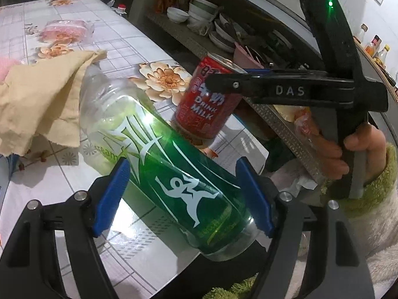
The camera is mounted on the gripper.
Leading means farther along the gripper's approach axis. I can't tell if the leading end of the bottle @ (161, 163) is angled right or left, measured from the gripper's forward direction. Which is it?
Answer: Left
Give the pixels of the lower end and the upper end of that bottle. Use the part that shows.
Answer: (251, 243) and (82, 71)
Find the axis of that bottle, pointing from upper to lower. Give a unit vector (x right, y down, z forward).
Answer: [0.73, 0.68, -0.06]
